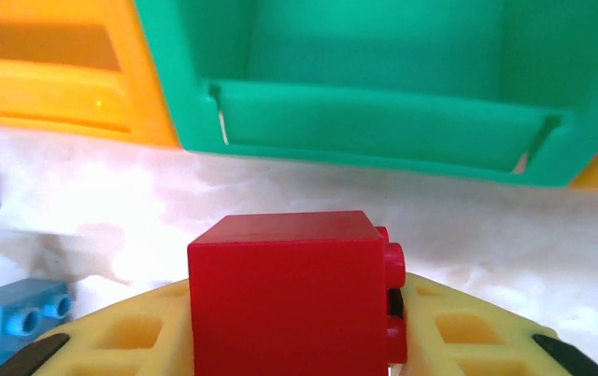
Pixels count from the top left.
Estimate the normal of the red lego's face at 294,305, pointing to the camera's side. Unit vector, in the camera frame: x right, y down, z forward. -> x=-0.01, y=0.13, z=-0.99
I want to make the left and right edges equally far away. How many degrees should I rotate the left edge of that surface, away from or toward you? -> Turn it toward me by 1°
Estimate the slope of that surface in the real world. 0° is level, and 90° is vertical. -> 7°
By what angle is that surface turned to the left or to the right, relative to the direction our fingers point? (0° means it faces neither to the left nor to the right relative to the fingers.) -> To the left by 1°
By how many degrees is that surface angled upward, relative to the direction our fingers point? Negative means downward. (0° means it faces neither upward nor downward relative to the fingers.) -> 23
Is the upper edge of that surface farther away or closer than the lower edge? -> Closer
